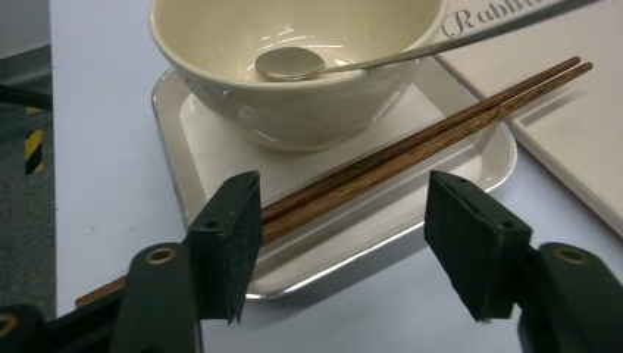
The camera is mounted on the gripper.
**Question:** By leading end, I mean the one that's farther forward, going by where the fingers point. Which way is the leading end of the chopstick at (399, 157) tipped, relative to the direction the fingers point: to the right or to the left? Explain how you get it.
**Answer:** Ends: right (588, 59); left (256, 230)
Axis, left to right (right, down, forward): (0.87, -0.43, 0.23)
Fingers: (0.00, -0.32, 0.95)
Result: Right

